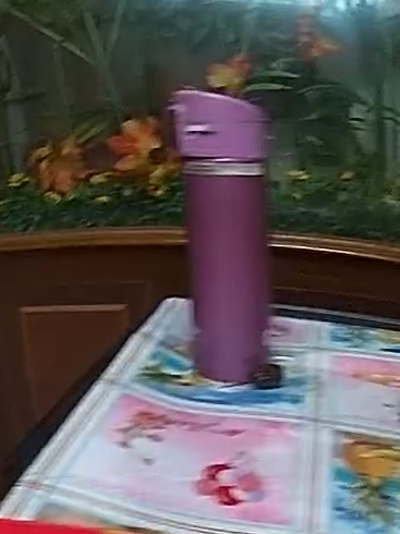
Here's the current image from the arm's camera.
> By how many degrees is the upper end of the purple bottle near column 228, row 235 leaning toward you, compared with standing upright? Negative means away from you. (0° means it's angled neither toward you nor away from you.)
2
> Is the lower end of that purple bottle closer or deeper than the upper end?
Deeper
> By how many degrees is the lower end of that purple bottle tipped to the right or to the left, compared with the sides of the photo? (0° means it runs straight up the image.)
2 degrees right
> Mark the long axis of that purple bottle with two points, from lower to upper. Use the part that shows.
column 230, row 386 and column 218, row 88
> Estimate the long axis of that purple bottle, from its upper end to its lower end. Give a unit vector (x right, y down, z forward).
x=0.01, y=0.98, z=0.22
